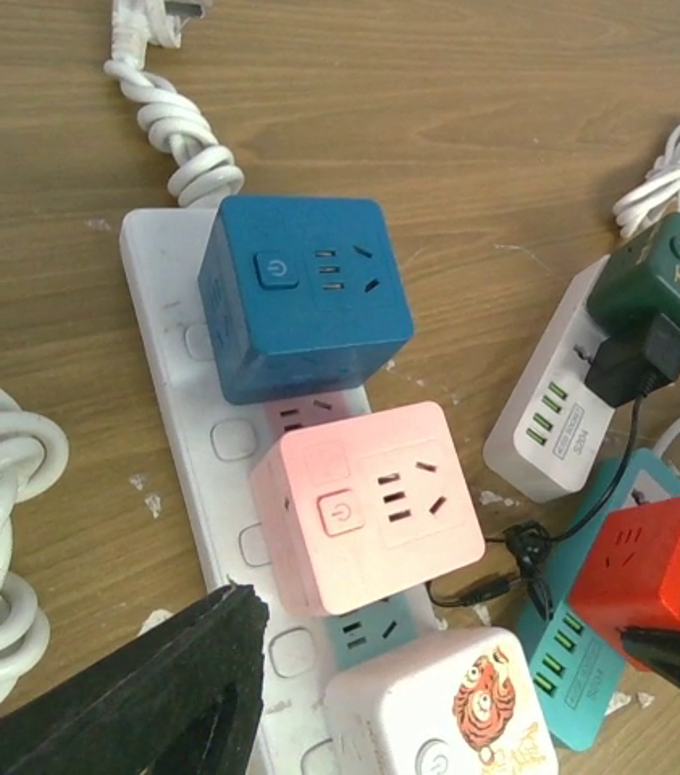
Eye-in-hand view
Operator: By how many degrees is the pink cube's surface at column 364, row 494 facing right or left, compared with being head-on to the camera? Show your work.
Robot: Normal (right, down, forward): x=0.25, y=-0.31, z=-0.92
Result: Right by 16 degrees.
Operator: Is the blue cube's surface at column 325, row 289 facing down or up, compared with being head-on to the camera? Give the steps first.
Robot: Normal (right, down, forward): x=0.30, y=-0.29, z=-0.91
Result: Up.
